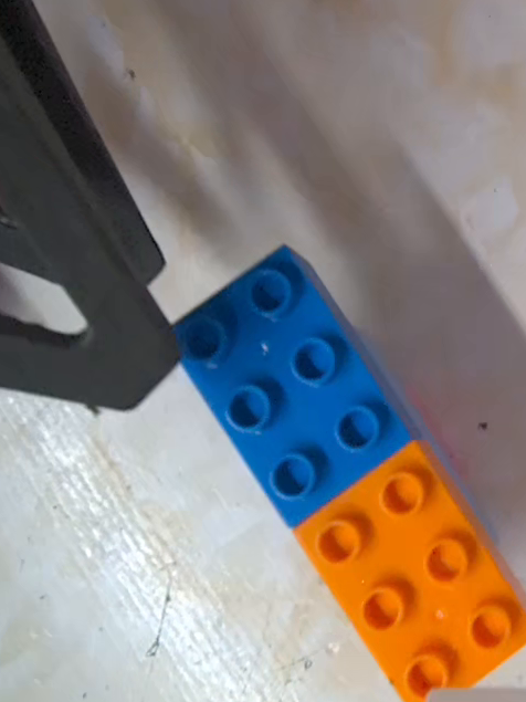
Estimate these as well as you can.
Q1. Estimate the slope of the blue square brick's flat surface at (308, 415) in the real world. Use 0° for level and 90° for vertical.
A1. 2 deg

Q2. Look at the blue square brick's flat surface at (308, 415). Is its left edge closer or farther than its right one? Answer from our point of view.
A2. farther

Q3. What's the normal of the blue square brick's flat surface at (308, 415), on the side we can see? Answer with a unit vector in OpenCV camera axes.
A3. (-0.28, -0.13, -0.95)

